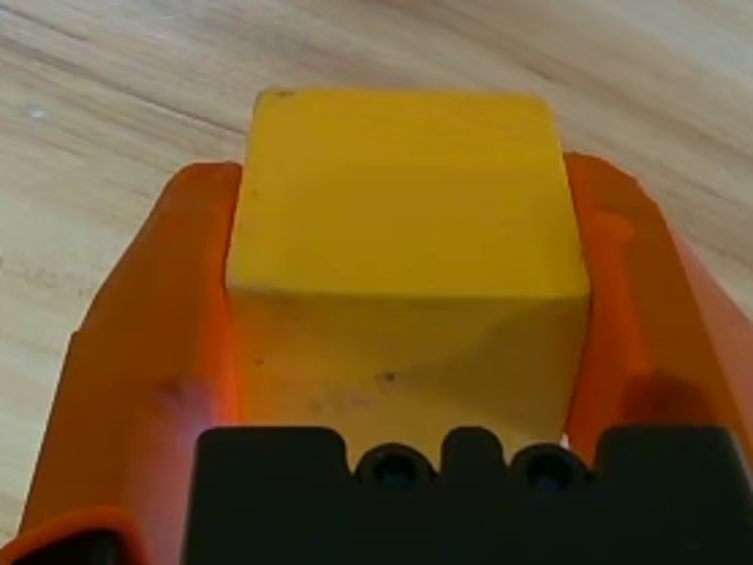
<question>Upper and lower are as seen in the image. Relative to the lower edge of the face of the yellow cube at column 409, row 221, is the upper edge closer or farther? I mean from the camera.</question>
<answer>Farther</answer>
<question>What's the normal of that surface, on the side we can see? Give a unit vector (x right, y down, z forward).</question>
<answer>x=-0.01, y=-0.64, z=-0.77</answer>
